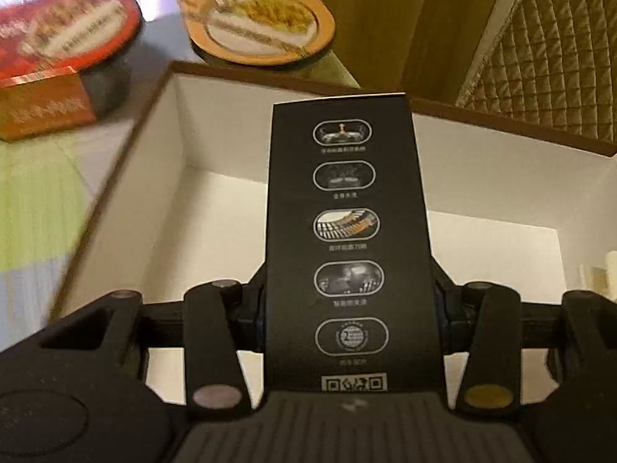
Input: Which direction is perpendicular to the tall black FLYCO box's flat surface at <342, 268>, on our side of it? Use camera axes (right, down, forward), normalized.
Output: (-0.16, -0.45, -0.88)
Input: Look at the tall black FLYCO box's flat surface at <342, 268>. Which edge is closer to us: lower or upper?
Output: Lower.
